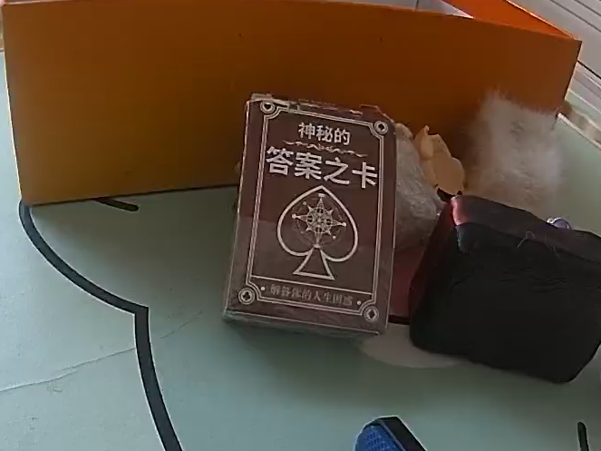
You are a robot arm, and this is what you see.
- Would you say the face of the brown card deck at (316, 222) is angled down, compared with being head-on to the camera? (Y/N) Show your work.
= Normal (right, down, forward): x=0.18, y=-0.26, z=-0.95
Result: N
